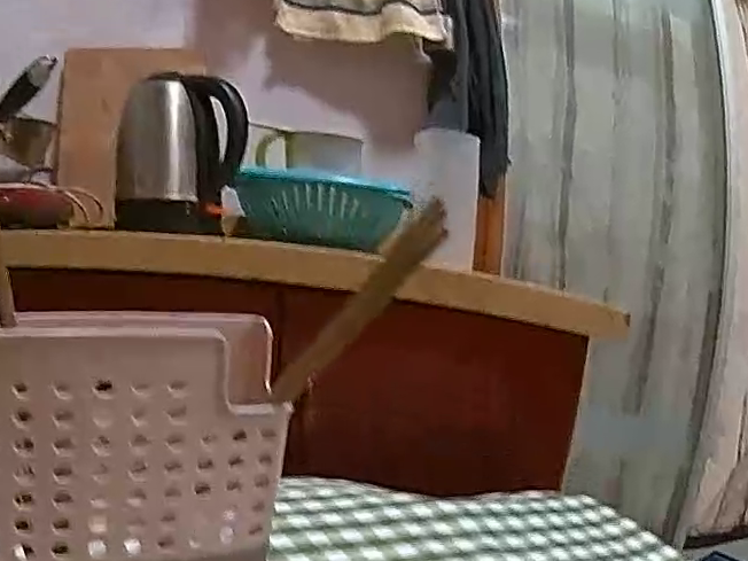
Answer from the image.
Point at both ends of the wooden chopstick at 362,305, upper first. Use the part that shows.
446,206 and 275,403
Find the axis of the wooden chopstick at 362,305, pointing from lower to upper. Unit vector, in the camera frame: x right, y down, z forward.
[0.65, -0.74, -0.13]
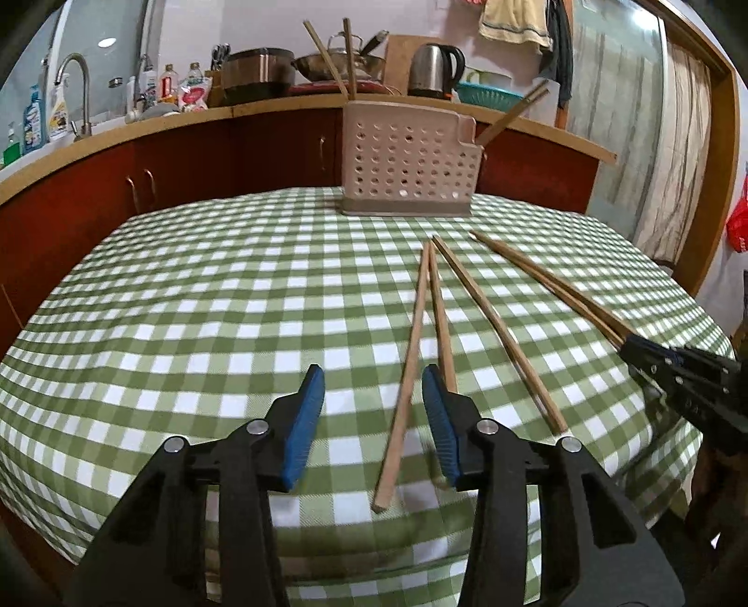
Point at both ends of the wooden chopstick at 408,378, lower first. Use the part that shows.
381,512 and 427,240
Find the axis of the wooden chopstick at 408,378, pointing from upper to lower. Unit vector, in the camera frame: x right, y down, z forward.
[-0.21, 0.59, -0.78]
